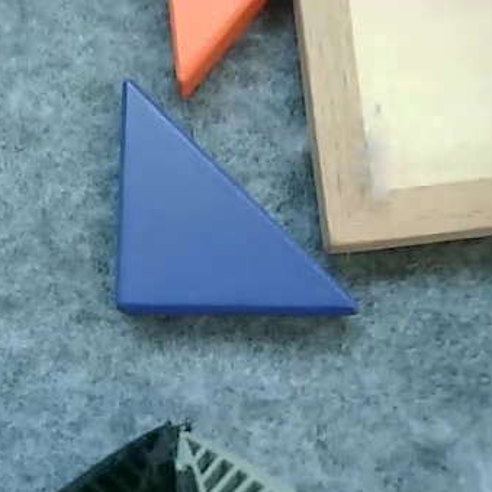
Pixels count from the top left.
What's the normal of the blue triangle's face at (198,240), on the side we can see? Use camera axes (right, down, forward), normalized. (0.00, -0.24, -0.97)
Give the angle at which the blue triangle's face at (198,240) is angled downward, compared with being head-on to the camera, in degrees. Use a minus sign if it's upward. -14
